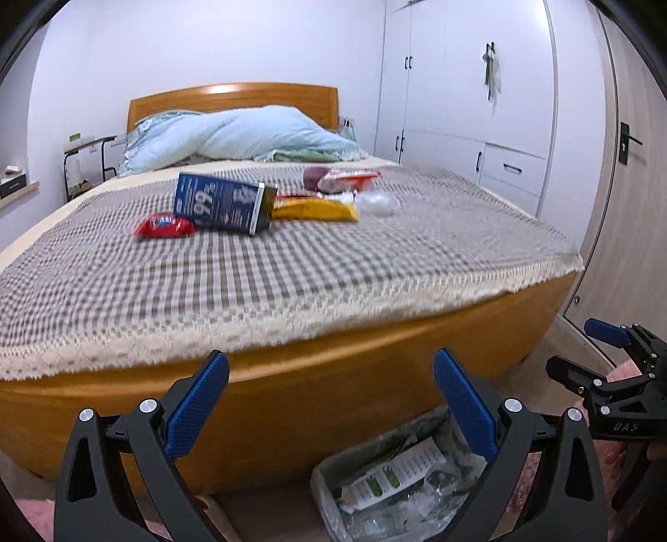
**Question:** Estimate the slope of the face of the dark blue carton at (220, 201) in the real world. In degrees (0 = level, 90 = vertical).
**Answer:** 73°.

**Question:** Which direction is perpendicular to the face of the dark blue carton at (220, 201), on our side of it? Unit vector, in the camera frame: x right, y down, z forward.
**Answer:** (-0.06, 0.25, -0.97)

